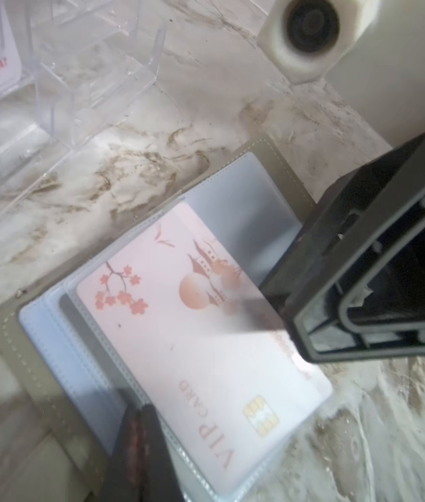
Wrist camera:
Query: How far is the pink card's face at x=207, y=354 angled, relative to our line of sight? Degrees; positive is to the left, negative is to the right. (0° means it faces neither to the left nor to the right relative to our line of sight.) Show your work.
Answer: Normal (right, down, forward): (0.31, -0.32, -0.90)
Result: -17
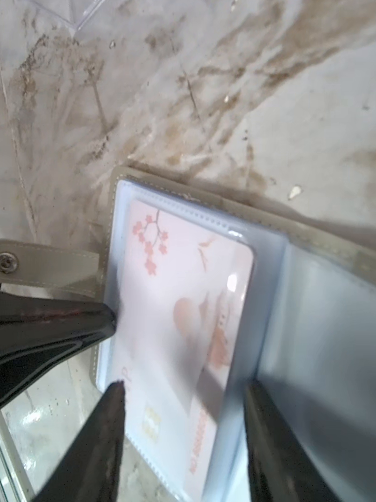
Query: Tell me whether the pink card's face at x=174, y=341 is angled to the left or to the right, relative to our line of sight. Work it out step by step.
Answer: Normal (right, down, forward): (-0.66, 0.12, -0.74)
Result: Left.
